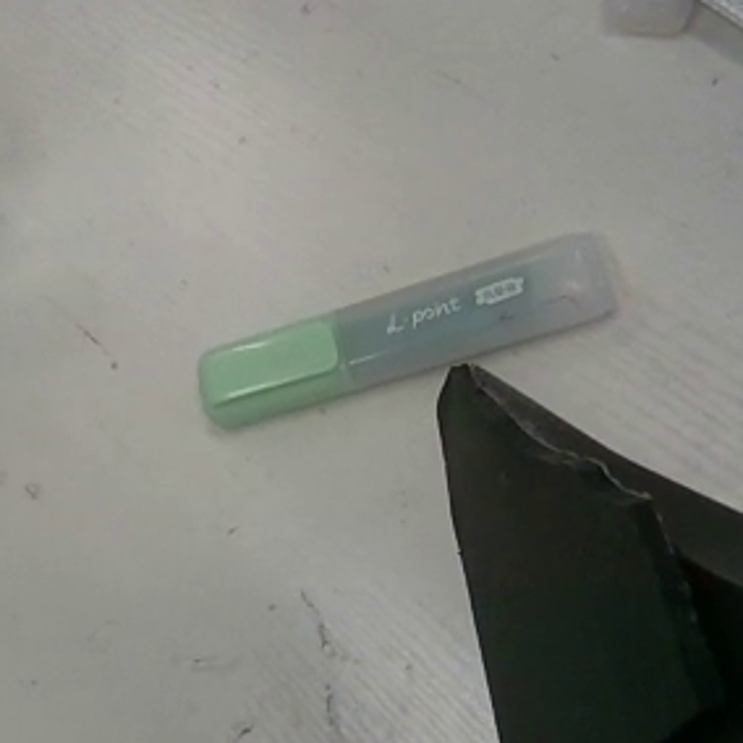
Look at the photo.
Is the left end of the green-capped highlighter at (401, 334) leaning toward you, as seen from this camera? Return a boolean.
false

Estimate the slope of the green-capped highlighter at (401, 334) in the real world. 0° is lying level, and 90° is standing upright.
2 deg

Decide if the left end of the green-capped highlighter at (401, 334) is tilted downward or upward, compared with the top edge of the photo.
down

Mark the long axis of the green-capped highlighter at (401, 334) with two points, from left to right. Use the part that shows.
(201, 396) and (612, 269)

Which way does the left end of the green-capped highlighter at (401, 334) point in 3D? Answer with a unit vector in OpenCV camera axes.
x=-0.94, y=0.29, z=0.19

